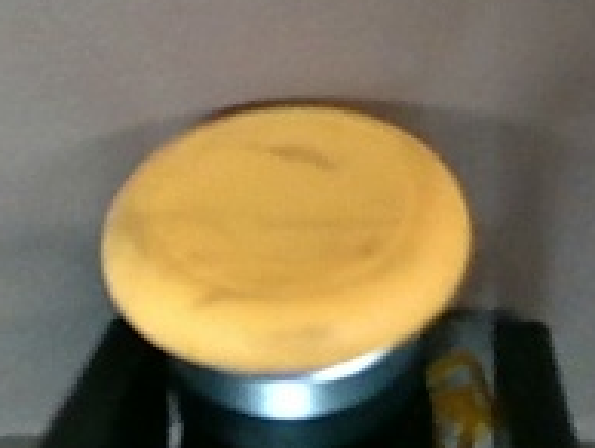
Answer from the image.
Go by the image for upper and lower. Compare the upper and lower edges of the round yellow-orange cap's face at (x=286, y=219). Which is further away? The upper edge.
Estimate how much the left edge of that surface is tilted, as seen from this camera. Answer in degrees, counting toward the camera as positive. -6
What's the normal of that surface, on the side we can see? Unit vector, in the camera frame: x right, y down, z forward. x=-0.08, y=-0.60, z=-0.80
